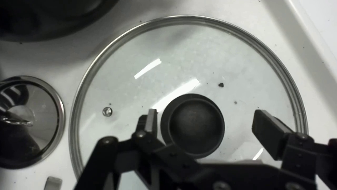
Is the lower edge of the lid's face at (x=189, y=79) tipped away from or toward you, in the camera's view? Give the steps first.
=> Normal (right, down, forward): [-0.01, -0.14, -0.99]
Result: toward me
